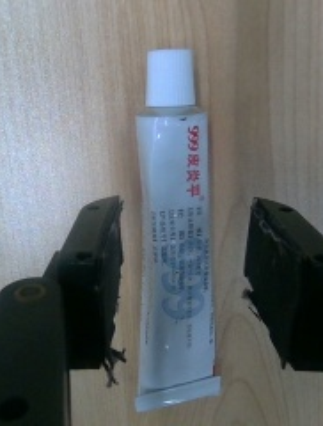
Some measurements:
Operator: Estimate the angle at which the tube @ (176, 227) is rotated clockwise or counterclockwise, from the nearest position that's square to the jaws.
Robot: 4° counterclockwise.
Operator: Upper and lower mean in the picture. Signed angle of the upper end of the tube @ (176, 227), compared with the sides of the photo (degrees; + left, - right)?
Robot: 2
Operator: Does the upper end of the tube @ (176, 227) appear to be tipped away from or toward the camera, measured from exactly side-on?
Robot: Toward.
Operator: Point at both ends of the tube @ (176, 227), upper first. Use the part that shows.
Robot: (169, 49) and (183, 411)
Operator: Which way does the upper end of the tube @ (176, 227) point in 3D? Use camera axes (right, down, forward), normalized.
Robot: [-0.05, -0.94, -0.35]
